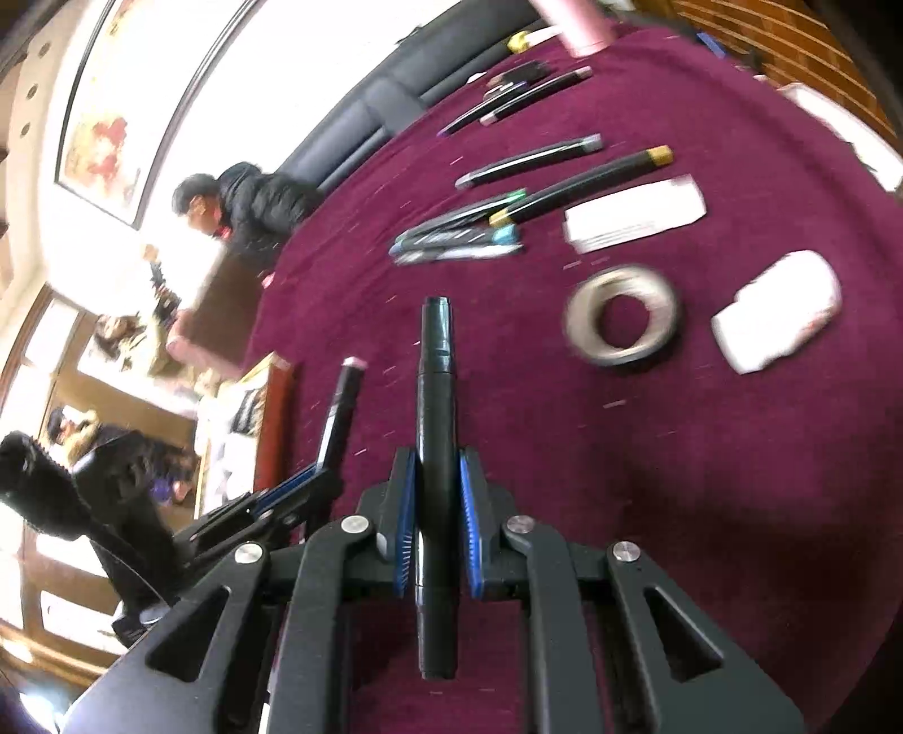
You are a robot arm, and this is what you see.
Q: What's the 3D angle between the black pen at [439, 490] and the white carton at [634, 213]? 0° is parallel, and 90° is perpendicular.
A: 85°
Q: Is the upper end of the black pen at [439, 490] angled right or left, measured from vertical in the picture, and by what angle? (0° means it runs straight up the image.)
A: 1° left
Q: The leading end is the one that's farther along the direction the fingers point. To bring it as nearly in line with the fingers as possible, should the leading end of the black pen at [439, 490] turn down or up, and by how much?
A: turn it 51° down
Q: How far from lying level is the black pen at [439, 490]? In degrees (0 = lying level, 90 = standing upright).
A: 3°
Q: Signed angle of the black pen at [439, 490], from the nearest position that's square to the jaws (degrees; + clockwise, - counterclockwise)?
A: -1
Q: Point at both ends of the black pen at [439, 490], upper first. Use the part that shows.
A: [436, 297] and [441, 678]
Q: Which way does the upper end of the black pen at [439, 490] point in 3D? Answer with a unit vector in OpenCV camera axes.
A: [-0.03, -0.91, 0.42]
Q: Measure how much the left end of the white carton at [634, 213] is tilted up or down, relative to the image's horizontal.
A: 18° down
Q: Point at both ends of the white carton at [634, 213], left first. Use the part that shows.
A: [565, 237] and [702, 193]
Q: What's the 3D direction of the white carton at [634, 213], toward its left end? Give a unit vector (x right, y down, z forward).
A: [-0.78, 0.20, 0.59]
